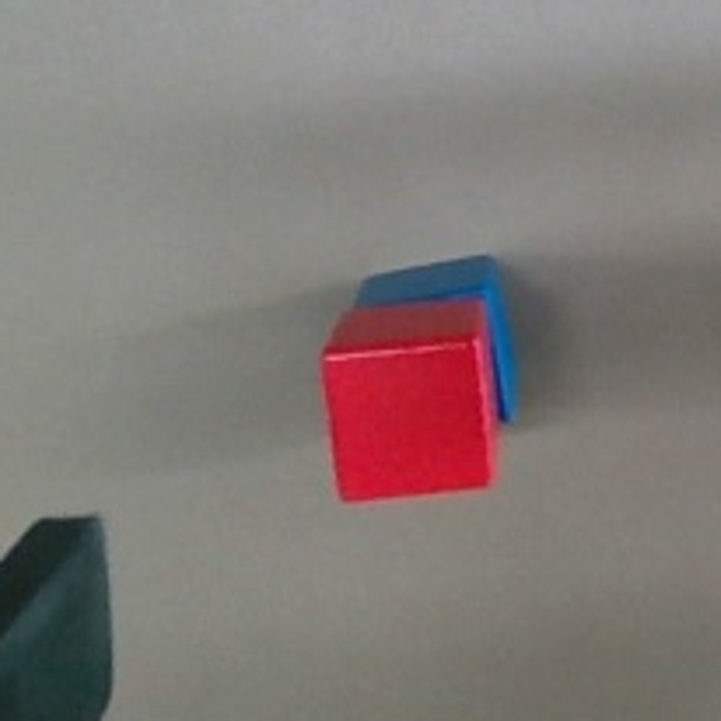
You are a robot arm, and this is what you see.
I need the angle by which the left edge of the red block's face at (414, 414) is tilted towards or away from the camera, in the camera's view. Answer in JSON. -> {"direction": "away", "degrees": 4}
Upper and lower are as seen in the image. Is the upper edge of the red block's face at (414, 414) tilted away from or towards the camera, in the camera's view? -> towards
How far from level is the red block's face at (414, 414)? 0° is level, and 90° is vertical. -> 1 deg
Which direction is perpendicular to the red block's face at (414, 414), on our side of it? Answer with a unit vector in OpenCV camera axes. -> x=-0.11, y=0.31, z=-0.94
